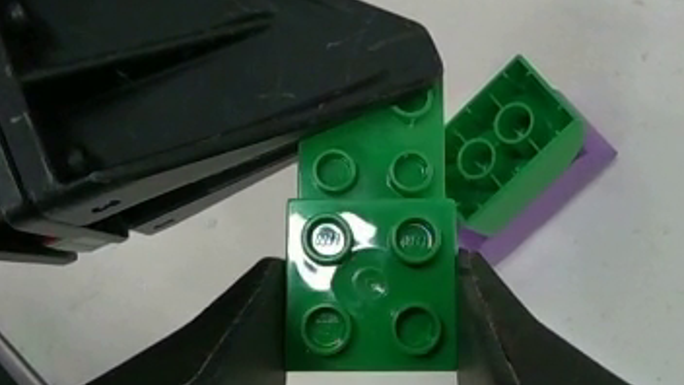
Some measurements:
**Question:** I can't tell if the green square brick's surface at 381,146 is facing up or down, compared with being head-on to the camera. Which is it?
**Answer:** Up

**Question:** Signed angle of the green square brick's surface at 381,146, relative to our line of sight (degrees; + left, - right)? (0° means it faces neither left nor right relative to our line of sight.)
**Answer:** -3

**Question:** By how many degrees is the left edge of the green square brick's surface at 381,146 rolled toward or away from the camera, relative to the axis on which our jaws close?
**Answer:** 5 deg toward the camera

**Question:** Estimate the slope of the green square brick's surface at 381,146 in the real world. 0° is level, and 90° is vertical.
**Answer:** 36 deg

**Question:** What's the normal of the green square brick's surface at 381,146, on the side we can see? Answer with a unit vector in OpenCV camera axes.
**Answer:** x=0.00, y=-0.32, z=-0.95

